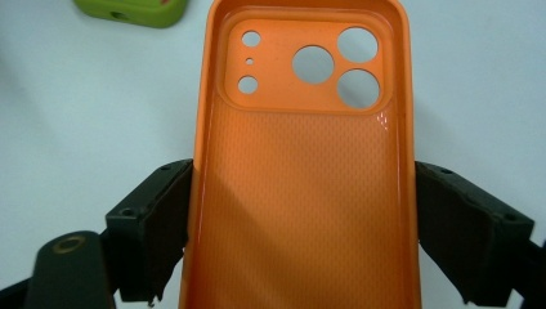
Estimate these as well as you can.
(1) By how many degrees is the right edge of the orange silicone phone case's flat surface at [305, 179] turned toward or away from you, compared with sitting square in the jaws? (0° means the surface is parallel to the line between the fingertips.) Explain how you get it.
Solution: Normal (right, down, forward): x=-0.01, y=-0.21, z=-0.98
Line between the fingertips: x=1.00, y=0.01, z=0.01
Result: 1 deg toward
